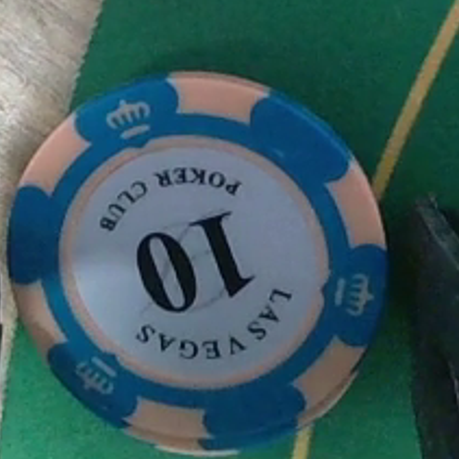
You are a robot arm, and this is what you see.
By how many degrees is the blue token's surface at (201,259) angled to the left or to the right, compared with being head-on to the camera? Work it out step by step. Normal (right, down, forward): (-0.07, 0.39, -0.92)
Result: left by 7°
